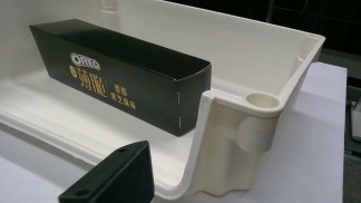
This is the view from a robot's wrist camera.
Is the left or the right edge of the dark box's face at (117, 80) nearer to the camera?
right

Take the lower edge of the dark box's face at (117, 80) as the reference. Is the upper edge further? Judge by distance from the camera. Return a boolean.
false

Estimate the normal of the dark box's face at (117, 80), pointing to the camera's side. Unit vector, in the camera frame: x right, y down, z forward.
[-0.63, 0.40, -0.66]

